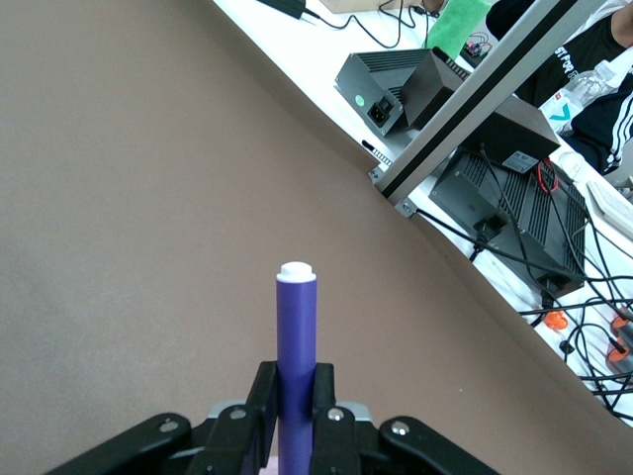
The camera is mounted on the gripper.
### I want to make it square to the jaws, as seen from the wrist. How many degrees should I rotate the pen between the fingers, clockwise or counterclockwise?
Turn it 2 degrees counterclockwise

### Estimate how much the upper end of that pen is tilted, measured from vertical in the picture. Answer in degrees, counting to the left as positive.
-1

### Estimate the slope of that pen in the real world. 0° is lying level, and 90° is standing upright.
35 degrees

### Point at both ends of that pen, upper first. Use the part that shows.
<298, 261> and <294, 474>

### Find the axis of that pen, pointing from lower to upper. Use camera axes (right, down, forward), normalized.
[0.02, -1.00, -0.07]

